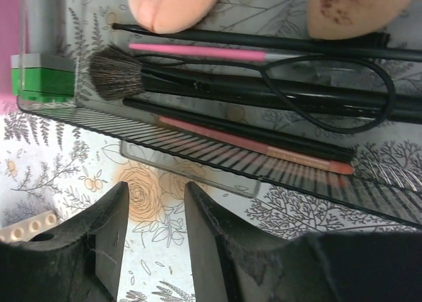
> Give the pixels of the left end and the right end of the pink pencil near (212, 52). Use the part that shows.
(129, 46) and (302, 59)
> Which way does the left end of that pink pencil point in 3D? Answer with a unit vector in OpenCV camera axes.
x=-0.93, y=-0.23, z=0.28
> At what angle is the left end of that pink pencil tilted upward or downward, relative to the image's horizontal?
4 degrees up
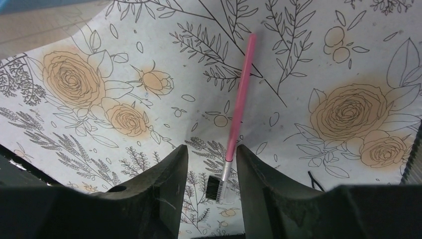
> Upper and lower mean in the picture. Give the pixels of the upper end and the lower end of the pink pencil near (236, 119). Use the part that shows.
(254, 33) and (219, 202)
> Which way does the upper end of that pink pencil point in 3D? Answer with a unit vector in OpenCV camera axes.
x=0.10, y=-0.82, z=-0.56
